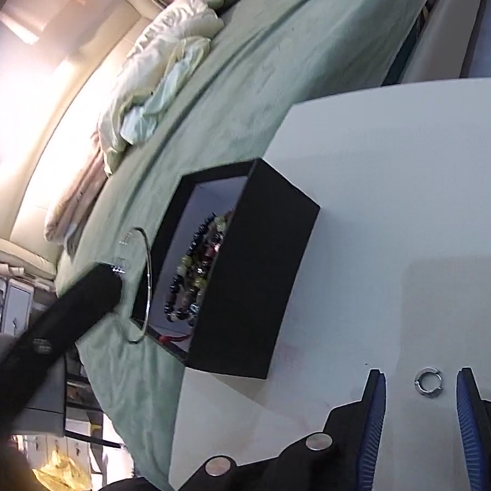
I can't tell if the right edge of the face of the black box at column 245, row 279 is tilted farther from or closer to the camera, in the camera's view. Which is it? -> Farther.
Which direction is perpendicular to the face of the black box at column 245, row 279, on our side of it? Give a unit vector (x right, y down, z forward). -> (0.58, 0.08, -0.81)
